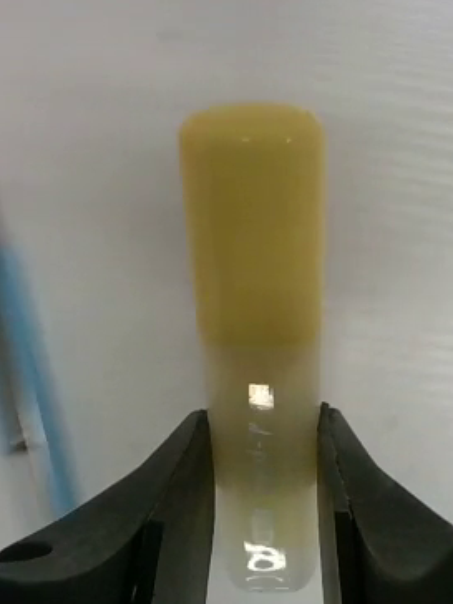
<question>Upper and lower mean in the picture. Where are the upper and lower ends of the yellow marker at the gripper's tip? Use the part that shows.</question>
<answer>(250, 104) and (271, 590)</answer>
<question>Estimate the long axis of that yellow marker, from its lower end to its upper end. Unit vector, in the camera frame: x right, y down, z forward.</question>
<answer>x=-0.06, y=-0.86, z=-0.50</answer>
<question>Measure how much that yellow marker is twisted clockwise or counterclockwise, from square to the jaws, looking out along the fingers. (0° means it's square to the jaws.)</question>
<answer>0 degrees</answer>
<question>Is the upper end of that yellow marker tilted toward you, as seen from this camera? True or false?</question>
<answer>true</answer>
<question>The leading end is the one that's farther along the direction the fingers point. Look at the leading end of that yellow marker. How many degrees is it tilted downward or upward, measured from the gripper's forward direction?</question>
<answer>upward by 74 degrees</answer>
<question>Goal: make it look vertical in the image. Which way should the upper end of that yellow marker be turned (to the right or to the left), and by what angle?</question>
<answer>turn it to the right by 2 degrees</answer>
